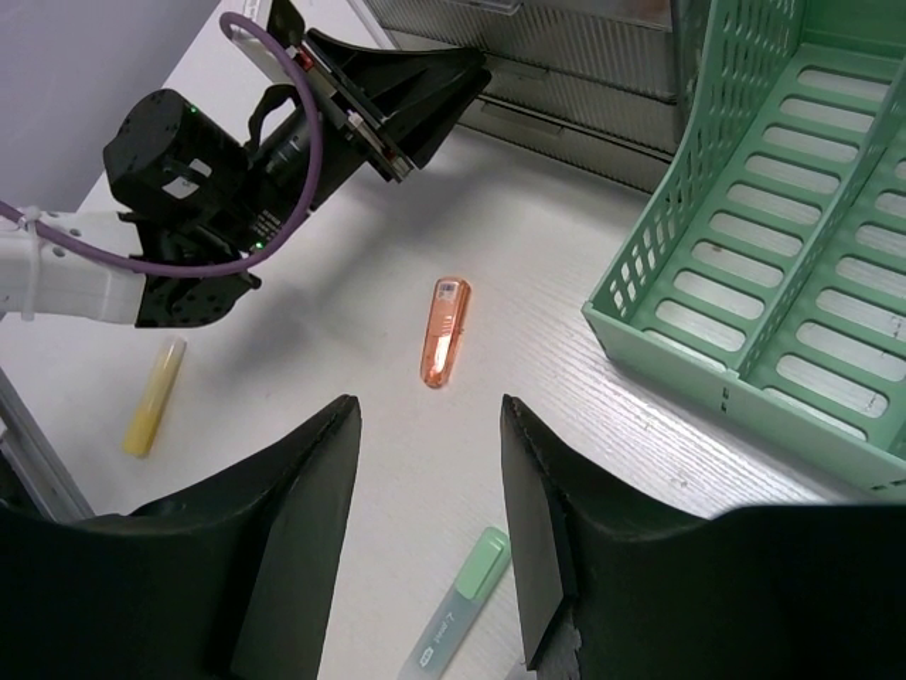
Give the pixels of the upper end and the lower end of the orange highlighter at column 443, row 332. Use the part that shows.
column 454, row 277 and column 432, row 387
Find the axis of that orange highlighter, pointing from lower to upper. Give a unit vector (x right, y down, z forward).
[0.20, -0.97, 0.15]
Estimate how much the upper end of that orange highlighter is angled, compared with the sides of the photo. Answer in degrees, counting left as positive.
-12
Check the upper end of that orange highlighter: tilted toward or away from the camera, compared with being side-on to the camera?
away
